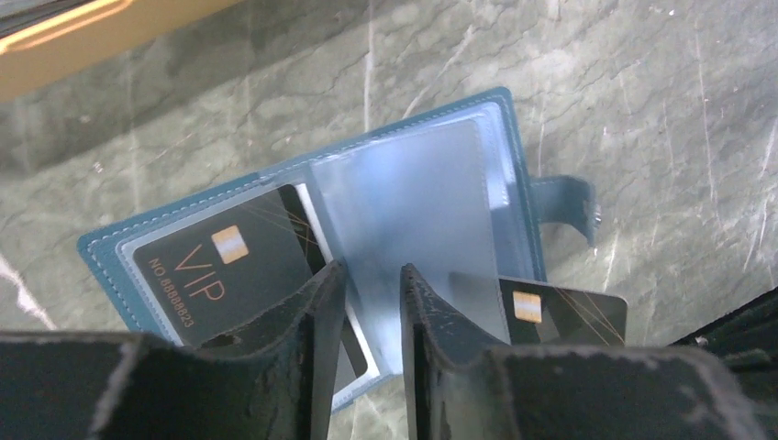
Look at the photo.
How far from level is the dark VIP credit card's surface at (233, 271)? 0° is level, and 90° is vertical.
5 degrees
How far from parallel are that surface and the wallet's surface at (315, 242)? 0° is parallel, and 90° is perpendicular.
1 degree
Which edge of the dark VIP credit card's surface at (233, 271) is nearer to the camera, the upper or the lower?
Upper
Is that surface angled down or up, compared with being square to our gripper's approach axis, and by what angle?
39 degrees up
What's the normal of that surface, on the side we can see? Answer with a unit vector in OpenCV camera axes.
x=0.21, y=0.20, z=-0.96
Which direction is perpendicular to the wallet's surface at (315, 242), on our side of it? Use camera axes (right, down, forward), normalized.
x=0.22, y=0.21, z=-0.95
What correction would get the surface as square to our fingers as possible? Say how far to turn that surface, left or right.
Turn it 17 degrees left
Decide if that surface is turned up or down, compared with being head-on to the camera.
Down
